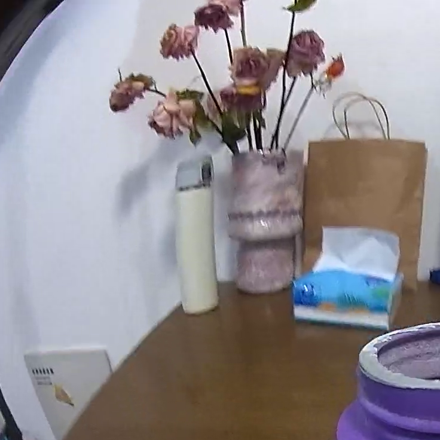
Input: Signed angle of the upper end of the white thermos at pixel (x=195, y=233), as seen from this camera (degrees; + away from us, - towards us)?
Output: -8
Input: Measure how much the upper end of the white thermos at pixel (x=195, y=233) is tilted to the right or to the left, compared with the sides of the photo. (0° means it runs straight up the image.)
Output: left by 3 degrees
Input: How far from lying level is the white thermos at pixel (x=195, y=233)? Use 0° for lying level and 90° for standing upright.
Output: 89 degrees
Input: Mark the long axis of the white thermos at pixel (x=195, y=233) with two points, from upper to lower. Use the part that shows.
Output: (x=195, y=152) and (x=203, y=313)
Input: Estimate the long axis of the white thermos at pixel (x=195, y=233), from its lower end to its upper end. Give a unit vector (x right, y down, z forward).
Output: x=-0.09, y=-0.99, z=-0.11
